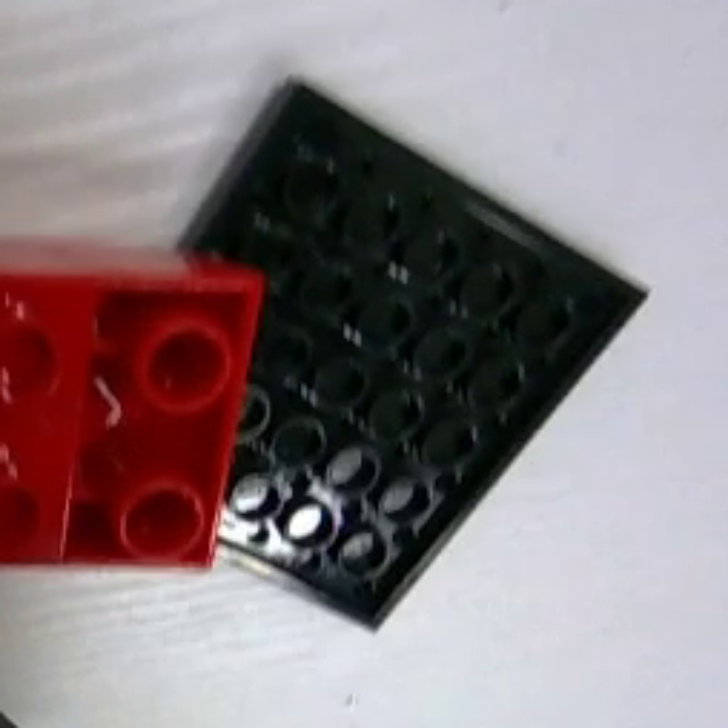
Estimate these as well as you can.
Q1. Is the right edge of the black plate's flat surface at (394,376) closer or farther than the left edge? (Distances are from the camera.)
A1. farther

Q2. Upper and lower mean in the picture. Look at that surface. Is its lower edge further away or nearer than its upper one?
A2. further away

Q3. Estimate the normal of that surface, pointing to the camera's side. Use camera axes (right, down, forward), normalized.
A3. [0.39, 0.26, -0.88]

